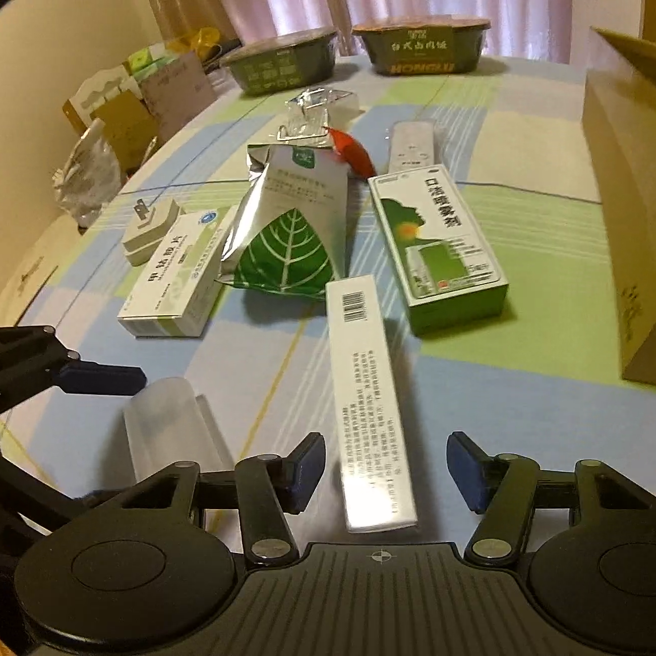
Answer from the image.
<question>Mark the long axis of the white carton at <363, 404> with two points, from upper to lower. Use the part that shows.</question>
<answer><348, 277> and <380, 530></answer>
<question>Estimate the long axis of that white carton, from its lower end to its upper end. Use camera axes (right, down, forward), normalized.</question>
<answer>x=-0.04, y=-0.75, z=0.66</answer>
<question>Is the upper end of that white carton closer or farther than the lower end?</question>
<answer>Farther</answer>
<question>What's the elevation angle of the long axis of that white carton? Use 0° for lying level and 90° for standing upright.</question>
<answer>4°</answer>
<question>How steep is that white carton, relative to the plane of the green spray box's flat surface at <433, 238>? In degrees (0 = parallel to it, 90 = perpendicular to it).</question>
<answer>9°</answer>
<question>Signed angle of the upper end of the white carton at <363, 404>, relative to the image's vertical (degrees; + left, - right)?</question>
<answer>7</answer>
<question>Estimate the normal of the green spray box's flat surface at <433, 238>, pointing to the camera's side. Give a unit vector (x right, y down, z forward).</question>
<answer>x=-0.25, y=-0.50, z=-0.83</answer>
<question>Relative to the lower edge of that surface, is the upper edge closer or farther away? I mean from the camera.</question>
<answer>Farther away</answer>
